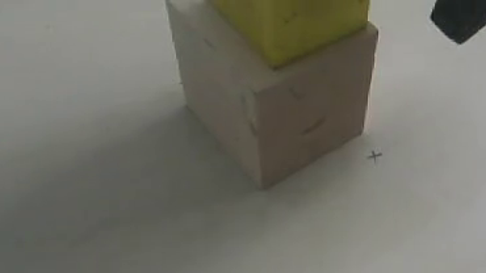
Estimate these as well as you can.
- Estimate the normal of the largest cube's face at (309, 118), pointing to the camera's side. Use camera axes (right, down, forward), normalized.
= (0.49, 0.65, -0.57)
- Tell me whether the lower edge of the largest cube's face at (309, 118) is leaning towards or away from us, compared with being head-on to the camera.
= away from us
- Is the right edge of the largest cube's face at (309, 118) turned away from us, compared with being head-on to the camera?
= yes
